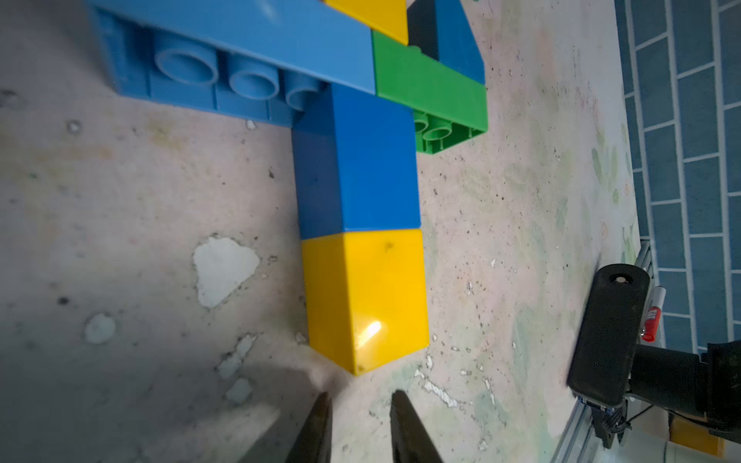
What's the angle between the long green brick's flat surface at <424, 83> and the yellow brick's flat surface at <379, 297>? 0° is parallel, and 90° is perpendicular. 2°
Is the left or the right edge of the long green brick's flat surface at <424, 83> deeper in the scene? the right edge
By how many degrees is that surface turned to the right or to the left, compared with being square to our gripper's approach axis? to the right by 35°
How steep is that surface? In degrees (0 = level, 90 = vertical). 4°
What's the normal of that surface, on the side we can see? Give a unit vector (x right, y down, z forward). (0.57, -0.02, -0.82)
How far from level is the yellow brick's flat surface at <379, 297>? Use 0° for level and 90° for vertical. 2°
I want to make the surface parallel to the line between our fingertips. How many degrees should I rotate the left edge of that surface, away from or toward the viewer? turn it away from the viewer by 34°
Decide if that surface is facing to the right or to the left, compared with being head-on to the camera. to the right
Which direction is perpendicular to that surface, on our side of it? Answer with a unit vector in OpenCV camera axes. (0.58, -0.05, -0.81)
